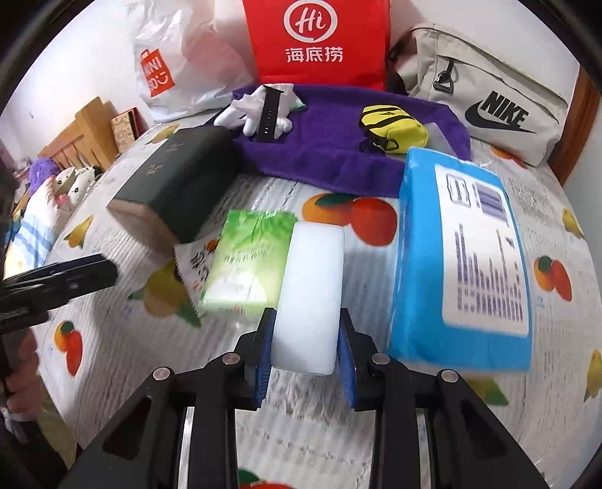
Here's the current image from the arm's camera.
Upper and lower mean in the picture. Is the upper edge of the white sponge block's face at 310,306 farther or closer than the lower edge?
farther
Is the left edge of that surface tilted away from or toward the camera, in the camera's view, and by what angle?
0 deg
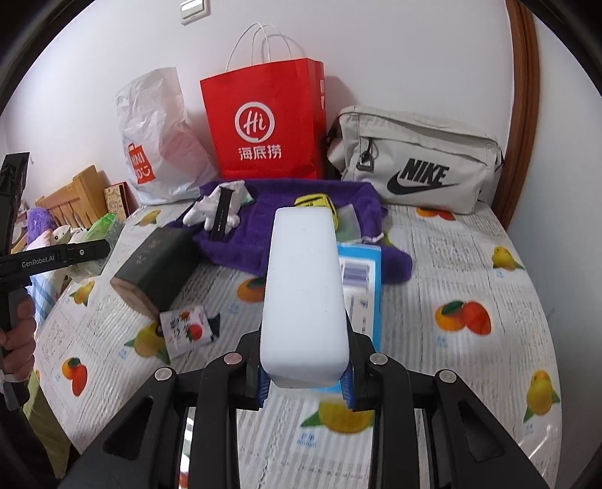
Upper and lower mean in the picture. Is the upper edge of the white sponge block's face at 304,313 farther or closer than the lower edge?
farther
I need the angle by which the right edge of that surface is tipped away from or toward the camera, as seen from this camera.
toward the camera by 1 deg
